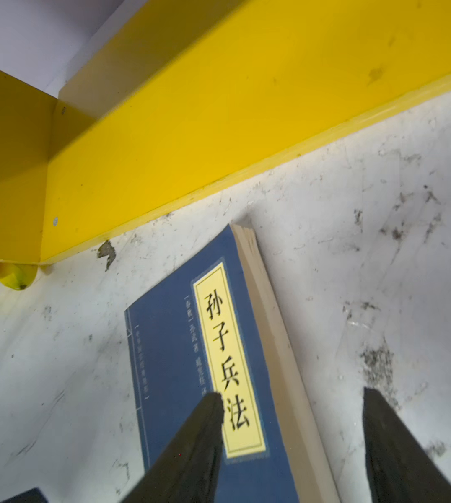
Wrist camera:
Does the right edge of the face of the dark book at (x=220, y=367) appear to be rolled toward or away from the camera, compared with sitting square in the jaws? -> Toward the camera
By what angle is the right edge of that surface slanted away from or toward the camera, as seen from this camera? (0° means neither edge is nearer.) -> 49 degrees toward the camera
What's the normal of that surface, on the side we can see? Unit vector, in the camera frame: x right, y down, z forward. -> [-0.74, -0.13, -0.66]
